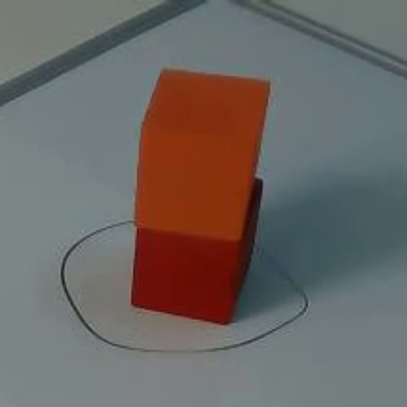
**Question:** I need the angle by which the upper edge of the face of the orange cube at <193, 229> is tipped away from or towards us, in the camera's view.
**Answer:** towards us by 37°

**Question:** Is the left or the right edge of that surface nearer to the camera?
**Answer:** the right edge

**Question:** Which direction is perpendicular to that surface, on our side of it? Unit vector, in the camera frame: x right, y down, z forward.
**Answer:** x=-0.19, y=0.58, z=-0.79

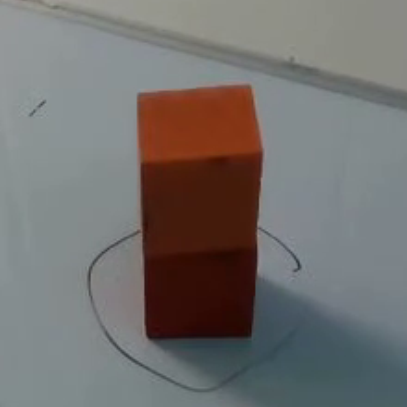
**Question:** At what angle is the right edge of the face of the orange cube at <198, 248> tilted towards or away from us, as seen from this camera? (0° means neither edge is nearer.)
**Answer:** away from us by 5°

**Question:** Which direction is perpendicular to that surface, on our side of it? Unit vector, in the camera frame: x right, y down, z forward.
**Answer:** x=0.07, y=0.61, z=-0.79

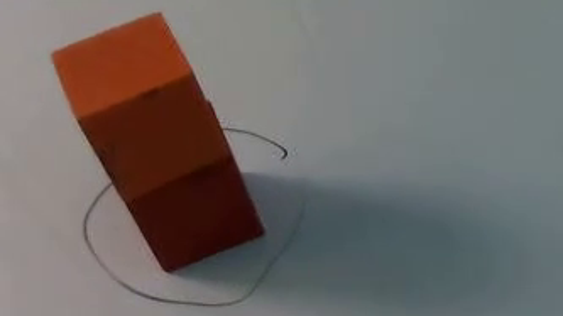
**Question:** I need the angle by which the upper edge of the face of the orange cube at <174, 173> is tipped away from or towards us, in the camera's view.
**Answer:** towards us by 38°

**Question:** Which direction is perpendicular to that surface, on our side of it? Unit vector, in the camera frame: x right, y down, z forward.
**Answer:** x=0.31, y=0.59, z=-0.75

